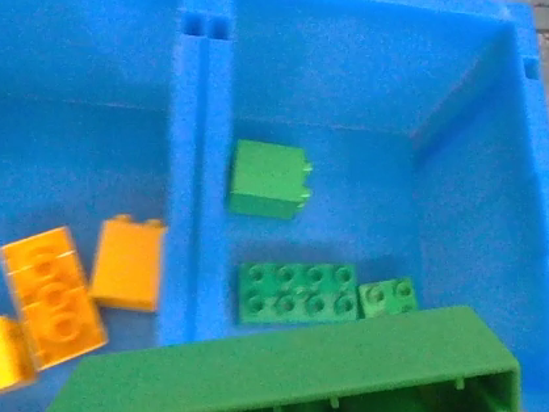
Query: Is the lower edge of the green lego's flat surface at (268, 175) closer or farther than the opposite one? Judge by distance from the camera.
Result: closer
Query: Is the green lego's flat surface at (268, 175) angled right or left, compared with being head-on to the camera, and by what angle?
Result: 11 degrees right
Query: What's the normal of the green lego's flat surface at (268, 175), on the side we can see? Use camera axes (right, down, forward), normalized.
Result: x=0.19, y=-0.32, z=-0.93
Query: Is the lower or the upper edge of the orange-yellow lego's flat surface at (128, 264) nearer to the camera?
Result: the lower edge
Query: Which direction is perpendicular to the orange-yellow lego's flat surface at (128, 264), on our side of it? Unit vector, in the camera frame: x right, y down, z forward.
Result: x=0.18, y=-0.35, z=-0.92
